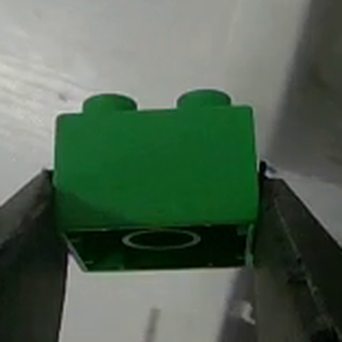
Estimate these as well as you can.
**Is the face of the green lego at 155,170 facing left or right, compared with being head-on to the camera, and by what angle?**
left by 7 degrees

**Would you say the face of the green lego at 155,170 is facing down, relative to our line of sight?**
no

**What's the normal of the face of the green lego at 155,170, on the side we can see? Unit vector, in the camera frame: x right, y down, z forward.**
[-0.10, -0.28, -0.95]

